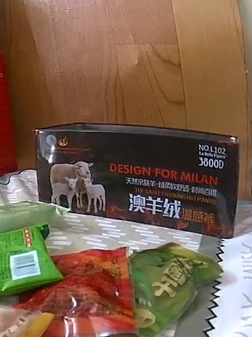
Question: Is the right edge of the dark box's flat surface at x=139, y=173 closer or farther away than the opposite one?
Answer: closer

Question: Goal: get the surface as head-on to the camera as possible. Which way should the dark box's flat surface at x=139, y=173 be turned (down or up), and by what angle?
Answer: turn it 10° up

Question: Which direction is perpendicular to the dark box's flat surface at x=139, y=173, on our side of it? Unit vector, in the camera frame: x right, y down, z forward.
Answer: [-0.28, 0.15, -0.95]

